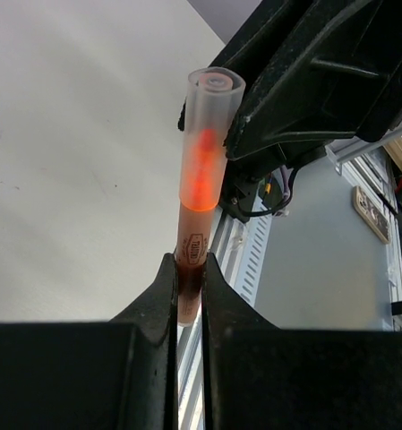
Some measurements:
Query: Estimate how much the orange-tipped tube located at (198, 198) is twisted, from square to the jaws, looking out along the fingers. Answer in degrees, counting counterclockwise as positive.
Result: -5
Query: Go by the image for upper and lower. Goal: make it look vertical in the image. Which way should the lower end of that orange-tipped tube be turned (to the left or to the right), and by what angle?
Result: Turn it right by 7 degrees
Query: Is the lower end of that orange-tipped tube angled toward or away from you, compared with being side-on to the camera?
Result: Away
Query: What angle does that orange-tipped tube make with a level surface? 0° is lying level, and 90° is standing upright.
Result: 49 degrees
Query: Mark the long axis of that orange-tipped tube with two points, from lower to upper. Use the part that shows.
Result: (183, 325) and (214, 67)
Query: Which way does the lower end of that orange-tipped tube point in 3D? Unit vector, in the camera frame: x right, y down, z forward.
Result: x=-0.10, y=0.76, z=0.65
